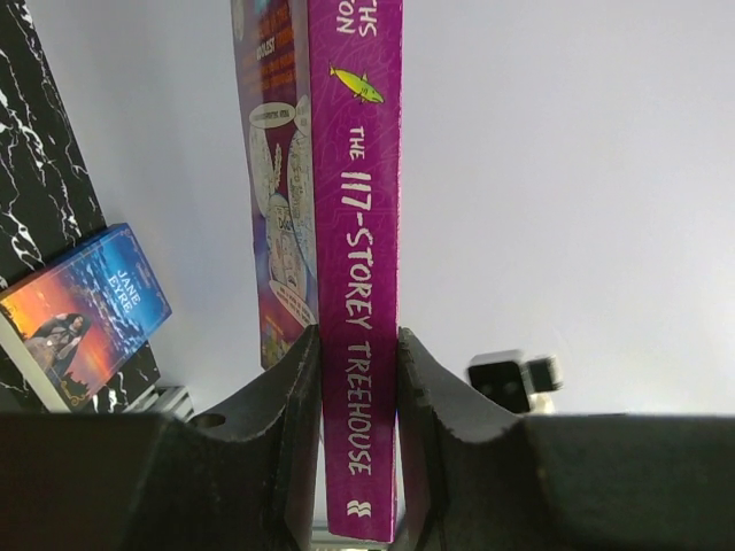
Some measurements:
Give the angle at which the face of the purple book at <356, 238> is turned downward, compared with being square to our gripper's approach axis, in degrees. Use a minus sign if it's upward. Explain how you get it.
Normal (right, down, forward): x=-0.10, y=0.32, z=-0.94
Fingers: x=0.01, y=-0.76, z=0.66
Result: -30
